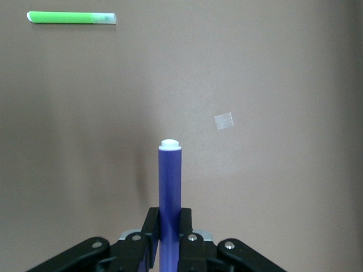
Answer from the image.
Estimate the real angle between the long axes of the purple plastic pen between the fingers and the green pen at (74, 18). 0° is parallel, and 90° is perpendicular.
88 deg

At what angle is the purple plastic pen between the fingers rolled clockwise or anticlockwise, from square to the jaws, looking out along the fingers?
clockwise by 2 deg

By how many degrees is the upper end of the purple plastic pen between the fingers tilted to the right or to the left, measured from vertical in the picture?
0 deg

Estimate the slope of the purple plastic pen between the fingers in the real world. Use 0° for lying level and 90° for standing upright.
3 deg

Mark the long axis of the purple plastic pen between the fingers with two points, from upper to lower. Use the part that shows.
(169, 139) and (169, 271)

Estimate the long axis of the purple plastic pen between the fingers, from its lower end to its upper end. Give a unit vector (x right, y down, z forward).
(0.01, -1.00, 0.00)

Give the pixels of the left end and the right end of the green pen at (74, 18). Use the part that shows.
(27, 16) and (115, 18)

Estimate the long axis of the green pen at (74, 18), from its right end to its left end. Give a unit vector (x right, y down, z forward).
(-1.00, 0.02, -0.08)

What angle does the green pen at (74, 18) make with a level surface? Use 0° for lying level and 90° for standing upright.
2 deg

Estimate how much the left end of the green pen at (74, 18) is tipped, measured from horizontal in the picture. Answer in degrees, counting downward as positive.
-1

